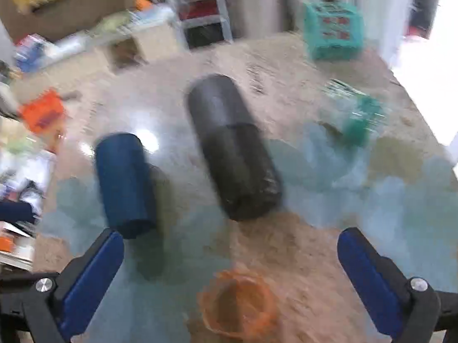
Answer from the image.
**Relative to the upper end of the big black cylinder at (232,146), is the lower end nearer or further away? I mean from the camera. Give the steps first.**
Ends: lower (259,216); upper (205,77)
Axis, upper to lower (right, down, forward): x=0.31, y=0.85, z=-0.44
Result: Nearer.

